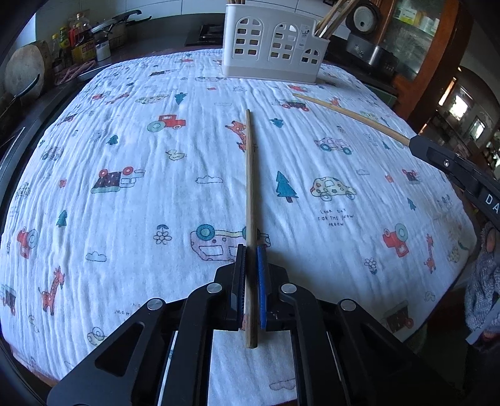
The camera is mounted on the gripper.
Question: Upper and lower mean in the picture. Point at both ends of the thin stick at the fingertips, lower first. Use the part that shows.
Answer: column 252, row 348 and column 249, row 109

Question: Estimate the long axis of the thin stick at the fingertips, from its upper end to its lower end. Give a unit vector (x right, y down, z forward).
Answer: [0.01, 0.83, -0.56]

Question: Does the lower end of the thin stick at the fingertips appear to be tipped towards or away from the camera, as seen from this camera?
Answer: Towards the camera.

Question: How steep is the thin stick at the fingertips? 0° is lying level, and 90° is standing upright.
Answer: 1 degree.

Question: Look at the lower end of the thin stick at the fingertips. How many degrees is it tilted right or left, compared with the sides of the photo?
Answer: Right by 1 degree.

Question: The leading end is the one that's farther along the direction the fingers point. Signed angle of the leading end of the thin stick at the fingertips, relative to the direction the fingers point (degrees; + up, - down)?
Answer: 41

